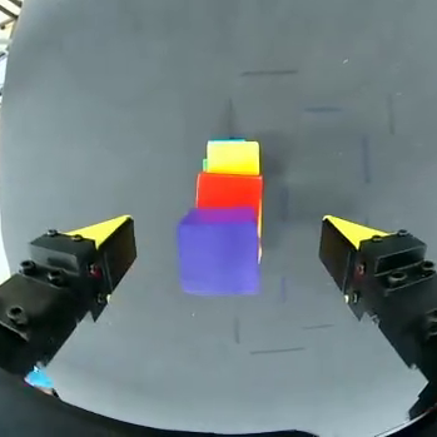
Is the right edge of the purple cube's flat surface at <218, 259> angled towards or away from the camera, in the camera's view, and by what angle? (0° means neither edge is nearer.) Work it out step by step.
Normal (right, down, forward): [-0.03, 0.32, -0.95]
Result: Towards by 2 deg
